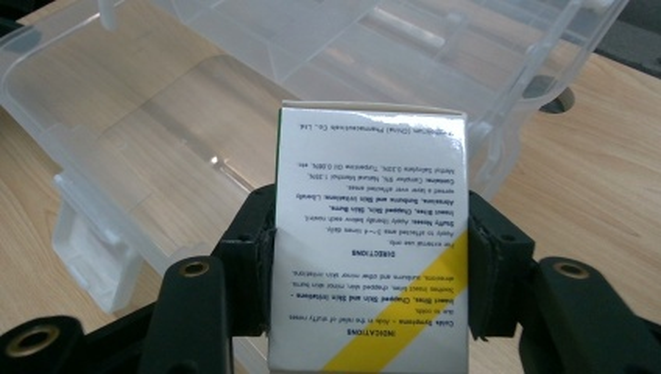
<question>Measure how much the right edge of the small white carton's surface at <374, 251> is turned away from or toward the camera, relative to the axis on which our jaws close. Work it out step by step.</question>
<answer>Normal (right, down, forward): [-0.03, -0.18, -0.98]
Line between the fingertips: [1.00, 0.01, 0.01]
Result: 2° toward the camera</answer>
